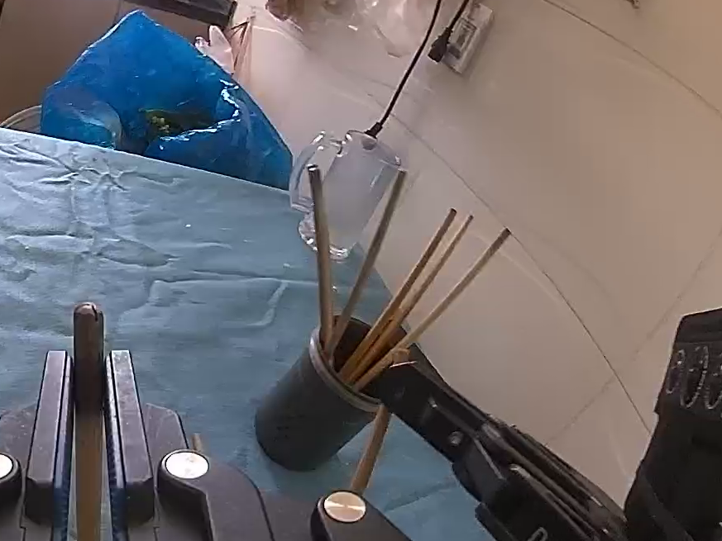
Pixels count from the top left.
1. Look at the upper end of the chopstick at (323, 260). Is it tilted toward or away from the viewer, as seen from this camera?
Toward.
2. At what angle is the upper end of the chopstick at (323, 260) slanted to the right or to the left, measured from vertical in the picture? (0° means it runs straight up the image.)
4 degrees left.
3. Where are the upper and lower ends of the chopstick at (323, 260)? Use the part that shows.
(314, 164) and (327, 356)
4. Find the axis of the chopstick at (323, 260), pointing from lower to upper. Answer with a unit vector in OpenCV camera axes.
x=-0.04, y=-0.93, z=-0.36
